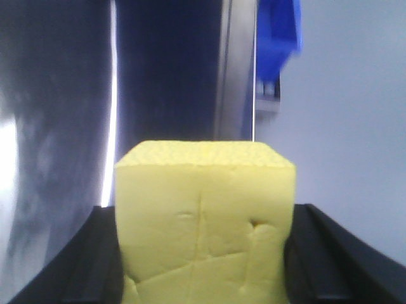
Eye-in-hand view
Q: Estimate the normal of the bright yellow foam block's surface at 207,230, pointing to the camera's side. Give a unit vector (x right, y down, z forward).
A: (0.08, 0.21, -0.98)
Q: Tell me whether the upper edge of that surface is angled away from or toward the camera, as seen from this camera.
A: toward the camera
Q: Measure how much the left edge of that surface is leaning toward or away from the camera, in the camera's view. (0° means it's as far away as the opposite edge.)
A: toward the camera by 6°
